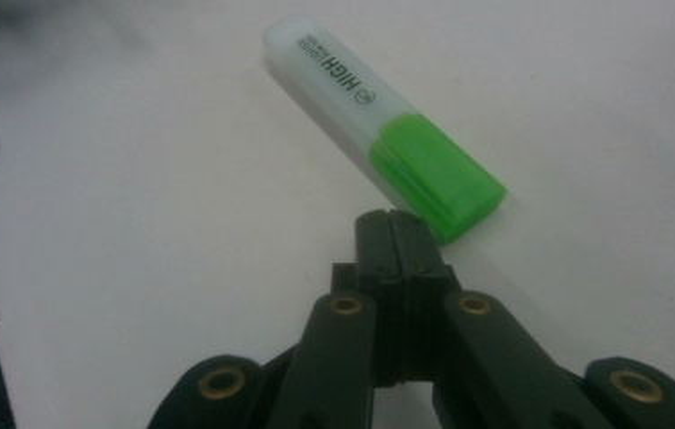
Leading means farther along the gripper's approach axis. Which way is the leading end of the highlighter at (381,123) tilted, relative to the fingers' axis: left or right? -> Left
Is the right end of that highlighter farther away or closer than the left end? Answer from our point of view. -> Closer
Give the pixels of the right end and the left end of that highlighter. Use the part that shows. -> (481,220) and (274,19)
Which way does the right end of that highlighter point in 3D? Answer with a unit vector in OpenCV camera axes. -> (0.56, 0.69, -0.45)
